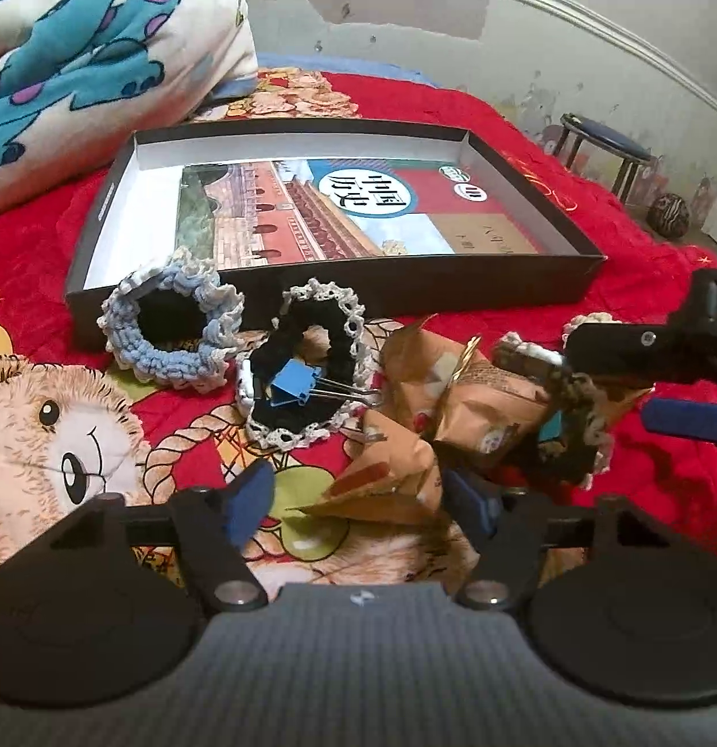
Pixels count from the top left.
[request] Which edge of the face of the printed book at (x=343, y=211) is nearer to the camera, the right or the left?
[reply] left
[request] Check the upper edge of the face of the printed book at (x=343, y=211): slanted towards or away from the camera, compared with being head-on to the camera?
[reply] away
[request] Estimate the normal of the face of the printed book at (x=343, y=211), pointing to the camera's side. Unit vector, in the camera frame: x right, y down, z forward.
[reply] [0.14, -0.60, -0.79]
